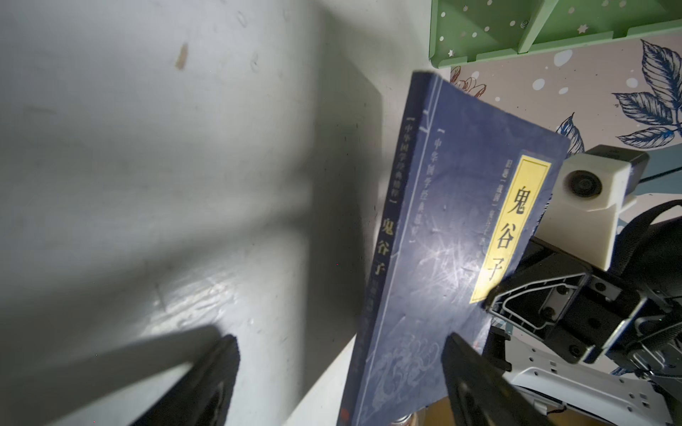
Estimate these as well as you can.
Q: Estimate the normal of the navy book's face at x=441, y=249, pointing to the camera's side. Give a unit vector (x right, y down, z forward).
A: (0.50, 0.31, -0.80)
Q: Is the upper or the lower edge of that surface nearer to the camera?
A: the upper edge
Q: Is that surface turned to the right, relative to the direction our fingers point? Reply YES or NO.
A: YES
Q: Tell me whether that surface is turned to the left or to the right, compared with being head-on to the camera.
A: right
